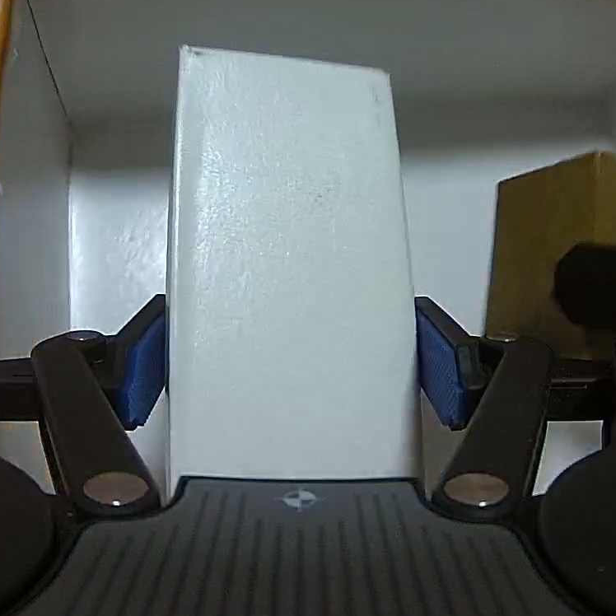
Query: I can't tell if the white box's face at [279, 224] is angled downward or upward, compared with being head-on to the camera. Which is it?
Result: Up
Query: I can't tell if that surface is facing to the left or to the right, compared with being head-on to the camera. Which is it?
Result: Right
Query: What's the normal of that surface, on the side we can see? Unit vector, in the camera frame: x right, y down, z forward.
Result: x=0.21, y=-0.28, z=-0.94
